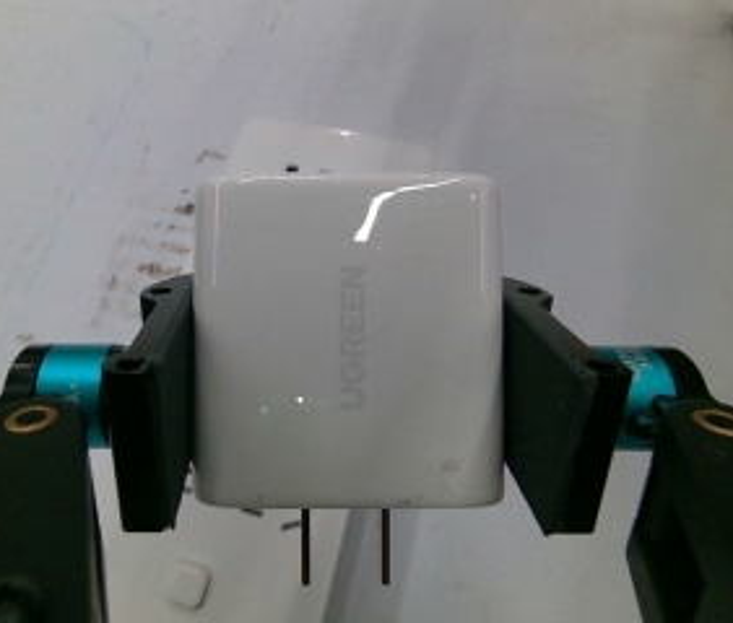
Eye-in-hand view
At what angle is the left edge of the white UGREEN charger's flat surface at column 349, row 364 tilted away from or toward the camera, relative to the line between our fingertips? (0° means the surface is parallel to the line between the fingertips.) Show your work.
Normal (right, down, forward): [0.09, 0.06, -0.99]
Line between the fingertips: [0.99, 0.01, 0.14]
Result: away from the camera by 3 degrees
